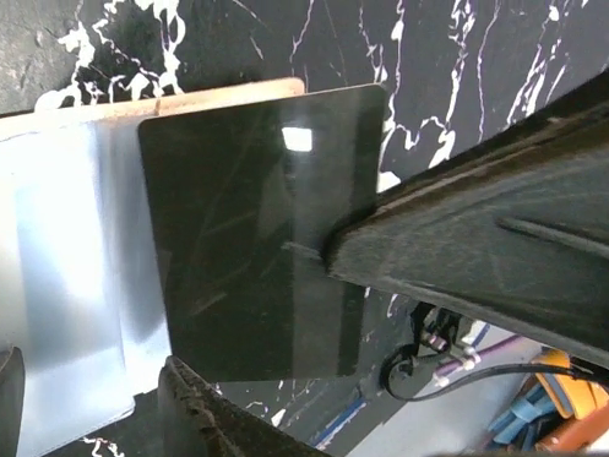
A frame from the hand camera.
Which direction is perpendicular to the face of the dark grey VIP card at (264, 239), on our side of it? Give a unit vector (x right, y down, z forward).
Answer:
x=0.18, y=0.46, z=-0.87
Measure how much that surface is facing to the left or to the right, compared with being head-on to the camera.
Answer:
Right by 8°
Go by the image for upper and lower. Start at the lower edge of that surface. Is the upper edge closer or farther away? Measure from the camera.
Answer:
Closer
